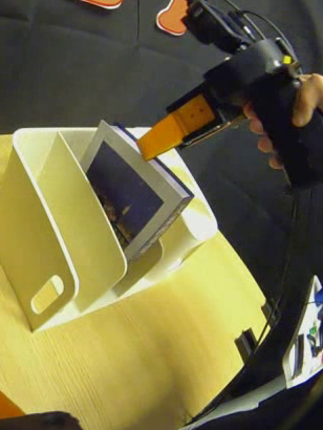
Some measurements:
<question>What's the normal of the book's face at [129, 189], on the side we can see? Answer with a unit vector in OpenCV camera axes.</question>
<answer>x=-0.56, y=0.14, z=-0.81</answer>
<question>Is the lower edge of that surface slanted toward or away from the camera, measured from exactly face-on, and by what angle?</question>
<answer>Away from the camera by 7°.</answer>
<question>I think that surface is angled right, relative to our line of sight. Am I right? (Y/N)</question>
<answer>N</answer>
